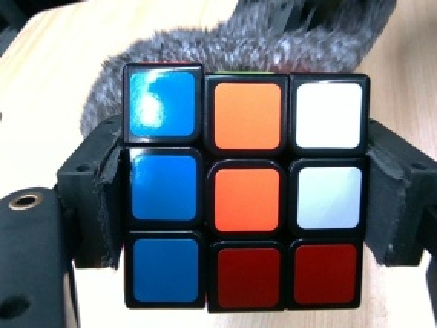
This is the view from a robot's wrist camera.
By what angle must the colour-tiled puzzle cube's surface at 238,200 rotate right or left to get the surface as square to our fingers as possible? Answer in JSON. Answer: {"turn": "left", "degrees": 1}
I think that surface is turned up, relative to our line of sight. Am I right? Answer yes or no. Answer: No.
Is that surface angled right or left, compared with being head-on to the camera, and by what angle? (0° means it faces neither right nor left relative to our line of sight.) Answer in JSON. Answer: {"direction": "right", "degrees": 5}
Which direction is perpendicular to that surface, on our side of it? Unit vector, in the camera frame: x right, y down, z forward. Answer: [0.03, 0.09, -1.00]
